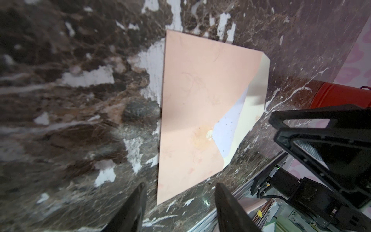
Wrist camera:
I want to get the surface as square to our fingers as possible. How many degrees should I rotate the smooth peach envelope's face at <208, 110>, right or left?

turn it 32° left

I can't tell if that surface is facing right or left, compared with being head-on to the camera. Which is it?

right

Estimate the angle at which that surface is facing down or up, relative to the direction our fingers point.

2° down

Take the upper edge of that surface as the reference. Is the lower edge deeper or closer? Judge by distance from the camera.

deeper

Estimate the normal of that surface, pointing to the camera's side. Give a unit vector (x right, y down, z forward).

(0.57, 0.41, -0.72)

